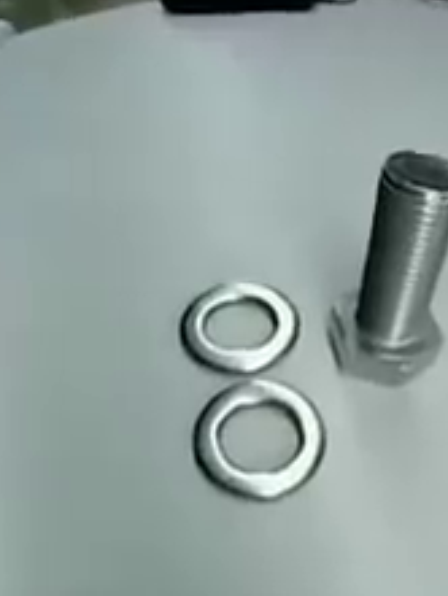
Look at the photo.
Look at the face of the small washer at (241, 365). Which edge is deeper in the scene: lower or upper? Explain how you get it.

Normal (right, down, forward): [-0.08, -0.69, -0.72]
Result: the upper edge

